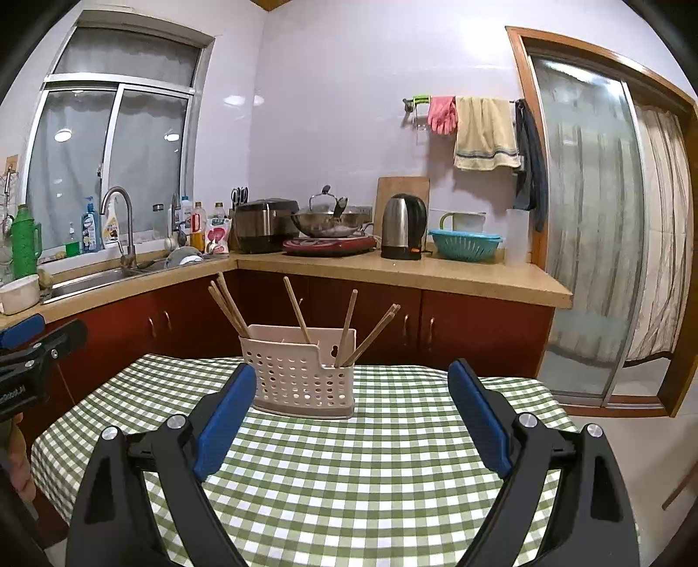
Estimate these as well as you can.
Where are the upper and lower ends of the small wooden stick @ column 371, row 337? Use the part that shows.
column 398, row 304 and column 343, row 369
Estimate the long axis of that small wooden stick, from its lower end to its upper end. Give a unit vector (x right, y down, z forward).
[0.46, -0.71, -0.53]
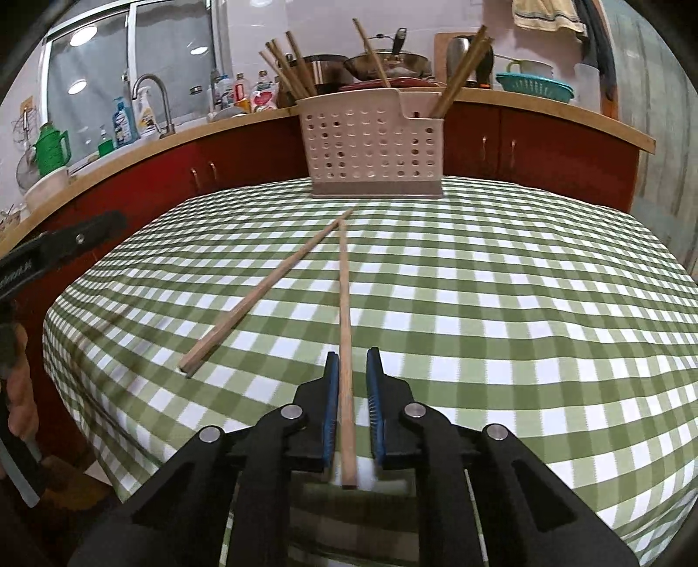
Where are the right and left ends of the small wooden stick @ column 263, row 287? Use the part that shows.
column 351, row 209 and column 182, row 371
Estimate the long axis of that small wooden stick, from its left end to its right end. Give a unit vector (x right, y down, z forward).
[0.40, -0.55, 0.73]
